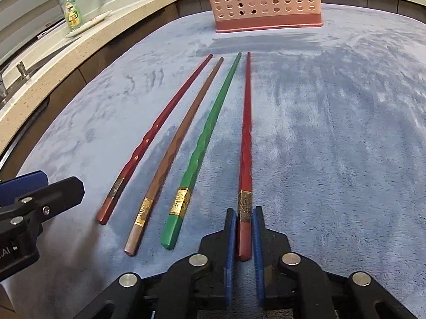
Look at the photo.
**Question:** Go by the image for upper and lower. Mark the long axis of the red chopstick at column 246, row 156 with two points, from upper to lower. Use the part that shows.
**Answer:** column 248, row 51 and column 243, row 260

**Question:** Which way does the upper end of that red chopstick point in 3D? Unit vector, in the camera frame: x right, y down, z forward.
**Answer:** x=0.11, y=-0.75, z=0.65

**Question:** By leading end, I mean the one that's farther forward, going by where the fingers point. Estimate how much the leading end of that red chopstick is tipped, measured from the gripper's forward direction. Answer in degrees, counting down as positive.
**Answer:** -34

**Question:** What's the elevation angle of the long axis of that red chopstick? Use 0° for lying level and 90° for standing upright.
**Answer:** 1°.

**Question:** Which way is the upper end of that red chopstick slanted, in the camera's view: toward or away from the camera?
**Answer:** Away.

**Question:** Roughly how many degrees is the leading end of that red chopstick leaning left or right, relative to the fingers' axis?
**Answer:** 1° right.

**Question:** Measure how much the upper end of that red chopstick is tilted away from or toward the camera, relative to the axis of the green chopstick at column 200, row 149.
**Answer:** 2° away.

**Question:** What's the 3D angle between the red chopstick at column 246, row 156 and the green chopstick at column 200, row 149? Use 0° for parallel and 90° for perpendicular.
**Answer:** 7°.

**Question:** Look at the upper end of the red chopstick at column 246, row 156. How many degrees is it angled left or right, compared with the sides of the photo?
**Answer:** 1° right.

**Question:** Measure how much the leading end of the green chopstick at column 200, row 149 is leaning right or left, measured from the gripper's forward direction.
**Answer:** 10° right.

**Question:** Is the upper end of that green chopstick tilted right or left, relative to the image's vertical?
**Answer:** Right.

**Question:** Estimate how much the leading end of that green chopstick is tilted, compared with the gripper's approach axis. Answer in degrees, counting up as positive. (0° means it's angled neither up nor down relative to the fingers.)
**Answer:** 35

